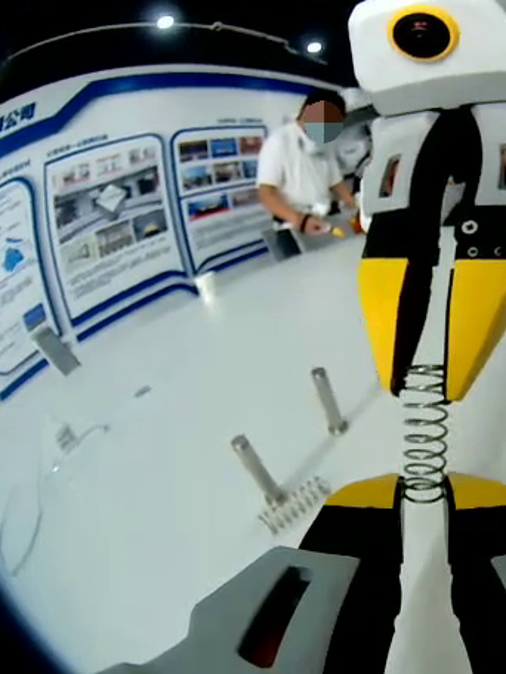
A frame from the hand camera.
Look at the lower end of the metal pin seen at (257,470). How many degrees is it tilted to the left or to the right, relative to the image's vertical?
to the right by 34°

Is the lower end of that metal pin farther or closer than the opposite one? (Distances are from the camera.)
farther

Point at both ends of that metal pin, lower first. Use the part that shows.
(280,502) and (236,436)

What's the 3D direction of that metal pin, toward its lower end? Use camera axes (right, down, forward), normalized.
x=0.34, y=0.89, z=0.31

